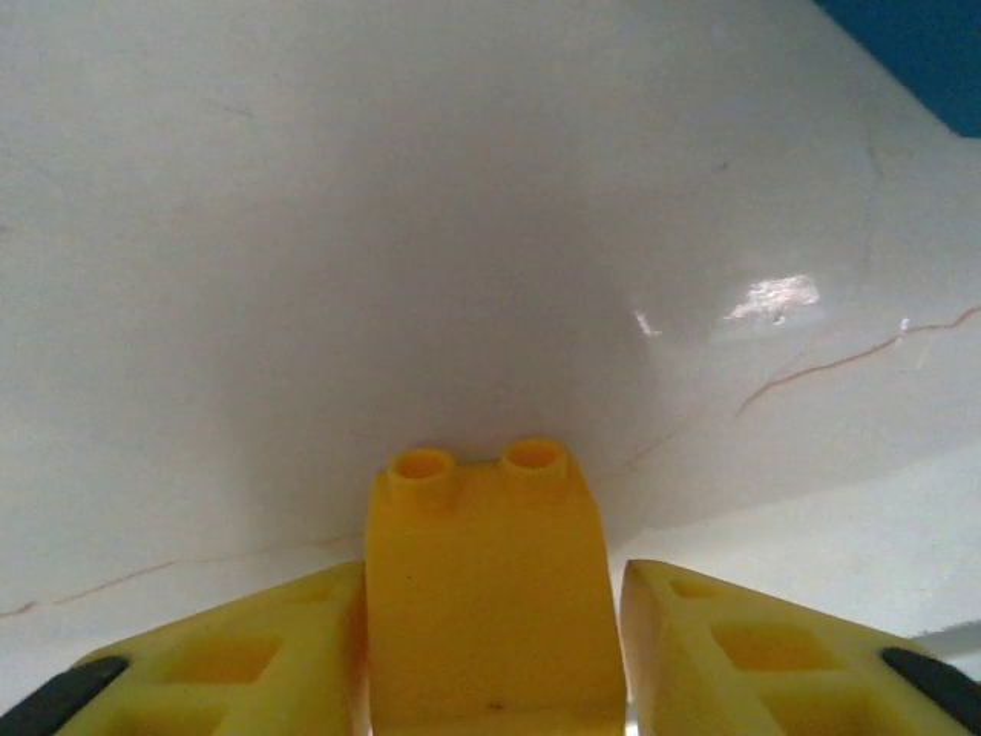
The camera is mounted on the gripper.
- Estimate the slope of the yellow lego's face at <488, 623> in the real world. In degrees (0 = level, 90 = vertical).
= 48 degrees
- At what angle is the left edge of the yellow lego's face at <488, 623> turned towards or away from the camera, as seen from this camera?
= 3 degrees towards the camera
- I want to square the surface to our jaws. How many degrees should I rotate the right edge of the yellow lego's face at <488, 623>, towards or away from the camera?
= turn it 4 degrees towards the camera
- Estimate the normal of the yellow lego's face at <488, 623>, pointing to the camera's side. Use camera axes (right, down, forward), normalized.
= (0.05, -0.40, -0.91)
